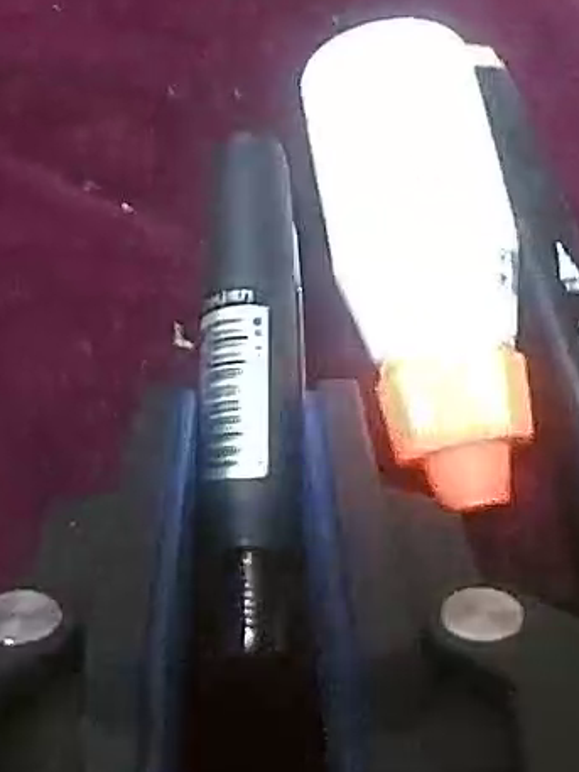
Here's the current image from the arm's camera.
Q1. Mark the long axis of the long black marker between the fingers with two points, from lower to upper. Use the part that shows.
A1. (253,654) and (251,134)

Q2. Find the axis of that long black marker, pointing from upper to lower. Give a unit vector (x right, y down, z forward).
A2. x=0.02, y=0.87, z=-0.50

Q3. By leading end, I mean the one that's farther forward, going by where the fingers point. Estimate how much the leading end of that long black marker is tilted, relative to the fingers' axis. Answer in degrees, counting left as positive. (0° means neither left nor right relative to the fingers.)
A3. 0

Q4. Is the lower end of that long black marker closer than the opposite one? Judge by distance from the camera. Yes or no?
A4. Yes.

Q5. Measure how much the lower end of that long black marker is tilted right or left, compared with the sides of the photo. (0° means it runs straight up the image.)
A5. 0 degrees.

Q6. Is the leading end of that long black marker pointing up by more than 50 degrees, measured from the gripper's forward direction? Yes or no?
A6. No.

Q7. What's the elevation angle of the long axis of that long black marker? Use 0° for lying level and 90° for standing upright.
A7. 6 degrees.

